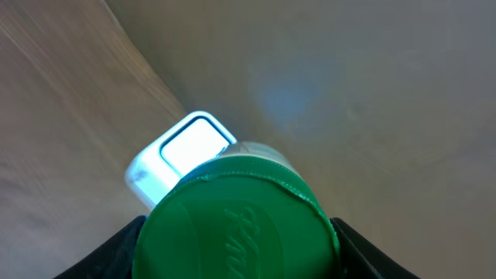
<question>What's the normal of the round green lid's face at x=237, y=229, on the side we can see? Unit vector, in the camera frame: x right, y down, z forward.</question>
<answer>[-0.01, 0.11, -0.99]</answer>
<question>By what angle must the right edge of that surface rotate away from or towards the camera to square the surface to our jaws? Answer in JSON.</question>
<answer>{"turn": "away", "degrees": 1}</answer>
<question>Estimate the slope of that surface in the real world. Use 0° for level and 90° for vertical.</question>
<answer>52 deg.</answer>
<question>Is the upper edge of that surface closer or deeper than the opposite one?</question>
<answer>Closer.</answer>
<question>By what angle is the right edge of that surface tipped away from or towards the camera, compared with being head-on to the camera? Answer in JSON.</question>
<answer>{"direction": "towards", "degrees": 3}</answer>
